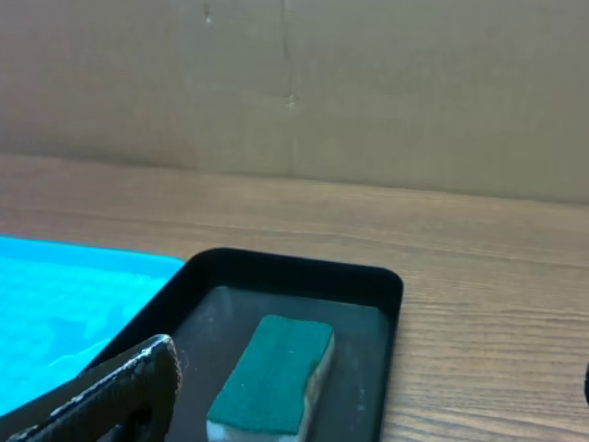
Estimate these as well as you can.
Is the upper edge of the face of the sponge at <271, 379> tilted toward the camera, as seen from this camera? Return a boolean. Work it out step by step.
Normal (right, down, forward): (-0.02, -0.88, -0.48)
Result: False
